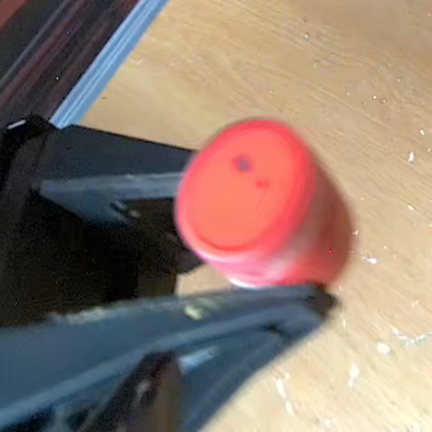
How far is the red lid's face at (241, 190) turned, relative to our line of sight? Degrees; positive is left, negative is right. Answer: 27
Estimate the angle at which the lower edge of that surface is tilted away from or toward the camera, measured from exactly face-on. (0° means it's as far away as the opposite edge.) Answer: 22 degrees toward the camera
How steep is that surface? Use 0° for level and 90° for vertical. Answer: 7 degrees
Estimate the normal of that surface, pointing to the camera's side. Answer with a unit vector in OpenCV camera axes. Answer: [-0.45, -0.32, -0.83]
